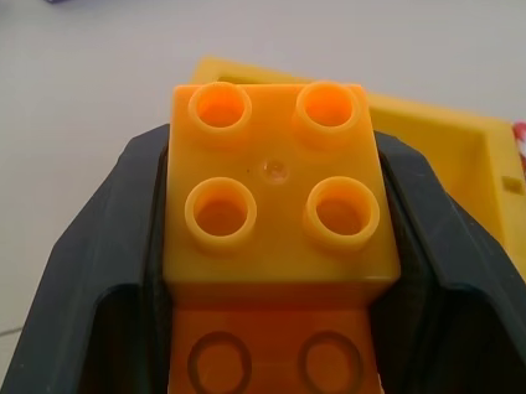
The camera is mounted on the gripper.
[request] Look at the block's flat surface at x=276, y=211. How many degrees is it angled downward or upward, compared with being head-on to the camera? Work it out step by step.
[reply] Normal (right, down, forward): x=0.06, y=-0.37, z=-0.93
Result: up by 20°
